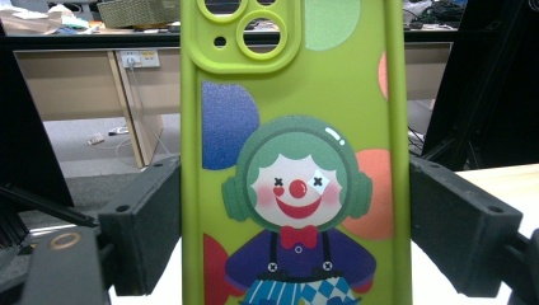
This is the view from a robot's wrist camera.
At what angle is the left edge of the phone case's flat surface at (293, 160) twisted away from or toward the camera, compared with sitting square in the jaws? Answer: toward by 2°
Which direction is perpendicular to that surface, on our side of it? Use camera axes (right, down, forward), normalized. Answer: x=0.03, y=-0.02, z=-1.00
